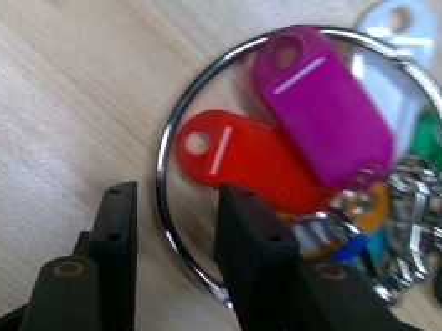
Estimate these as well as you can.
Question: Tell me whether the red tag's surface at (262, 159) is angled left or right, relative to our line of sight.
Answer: right

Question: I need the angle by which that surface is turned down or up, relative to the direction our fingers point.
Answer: up by 4 degrees

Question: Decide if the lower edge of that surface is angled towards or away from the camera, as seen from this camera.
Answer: away

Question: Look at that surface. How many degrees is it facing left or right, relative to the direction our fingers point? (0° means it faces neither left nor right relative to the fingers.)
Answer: left by 3 degrees

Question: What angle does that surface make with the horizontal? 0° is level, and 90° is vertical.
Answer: 5 degrees

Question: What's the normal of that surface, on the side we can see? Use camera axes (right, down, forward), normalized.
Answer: x=0.15, y=0.15, z=-0.98

